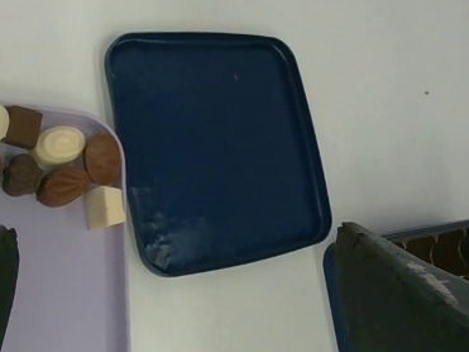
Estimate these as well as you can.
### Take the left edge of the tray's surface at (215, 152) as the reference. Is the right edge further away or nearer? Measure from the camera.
further away

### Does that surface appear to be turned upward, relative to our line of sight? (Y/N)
Y

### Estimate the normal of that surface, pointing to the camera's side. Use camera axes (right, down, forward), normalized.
[0.57, -0.20, -0.80]

